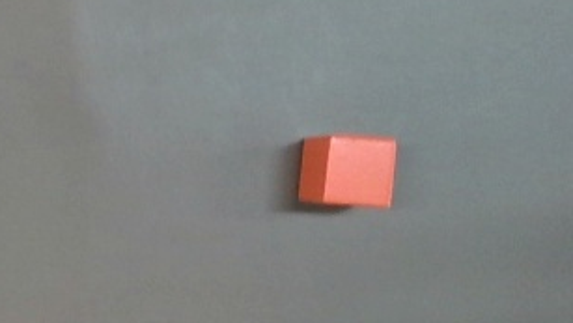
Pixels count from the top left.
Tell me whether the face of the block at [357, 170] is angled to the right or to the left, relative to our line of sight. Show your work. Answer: Normal (right, down, forward): (0.33, -0.03, -0.94)
Result: Right.
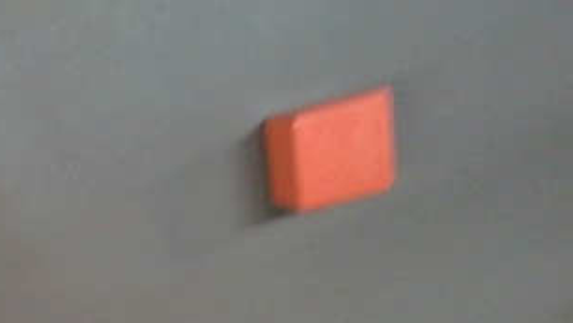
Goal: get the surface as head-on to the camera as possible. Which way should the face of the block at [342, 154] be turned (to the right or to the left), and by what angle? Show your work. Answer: Normal (right, down, forward): (0.30, 0.03, -0.95)
Result: Turn it 21 deg left.
